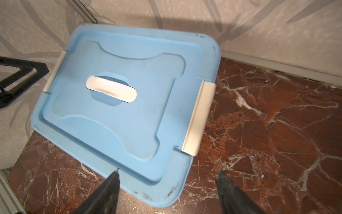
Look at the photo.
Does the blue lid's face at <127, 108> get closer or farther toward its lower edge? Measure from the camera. Closer.
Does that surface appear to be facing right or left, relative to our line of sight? Left.
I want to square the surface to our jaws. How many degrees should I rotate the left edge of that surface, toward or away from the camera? Turn it 17 degrees toward the camera.
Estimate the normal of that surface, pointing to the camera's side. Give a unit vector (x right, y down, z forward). [-0.25, -0.25, -0.94]
